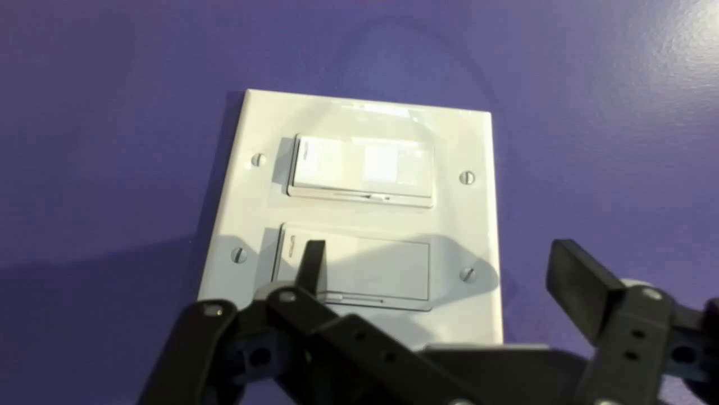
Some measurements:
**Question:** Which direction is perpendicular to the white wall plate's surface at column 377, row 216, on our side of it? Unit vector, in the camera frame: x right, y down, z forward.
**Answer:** x=0.01, y=-0.40, z=-0.92

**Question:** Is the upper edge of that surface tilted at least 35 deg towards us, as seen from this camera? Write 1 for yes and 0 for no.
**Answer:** 0

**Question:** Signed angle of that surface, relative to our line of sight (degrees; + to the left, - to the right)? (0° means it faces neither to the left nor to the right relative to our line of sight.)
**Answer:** -3

